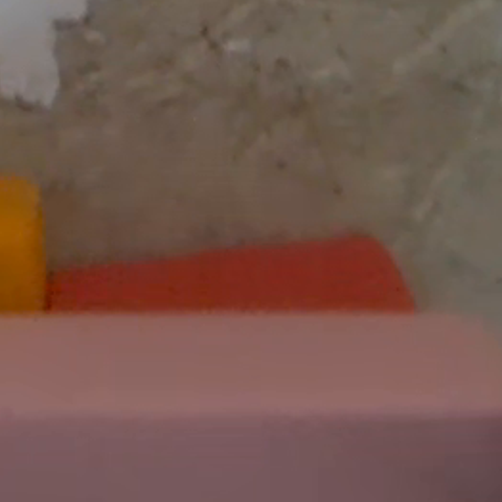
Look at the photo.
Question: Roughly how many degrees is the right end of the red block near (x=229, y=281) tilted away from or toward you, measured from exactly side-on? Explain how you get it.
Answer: Ends: right (x=412, y=268); left (x=50, y=293)
Axis, left to right (right, down, forward): (1.00, -0.08, 0.04)
Result: 1° away

